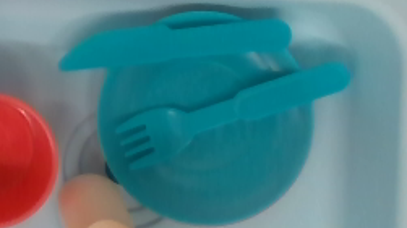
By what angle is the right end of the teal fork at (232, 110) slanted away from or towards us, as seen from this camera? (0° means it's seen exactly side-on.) Away by 5°.
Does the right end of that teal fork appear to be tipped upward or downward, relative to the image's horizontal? Up.
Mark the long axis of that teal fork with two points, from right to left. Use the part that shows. (349, 71) and (121, 147)
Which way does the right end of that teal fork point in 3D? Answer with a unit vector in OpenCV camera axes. [0.94, -0.34, 0.06]
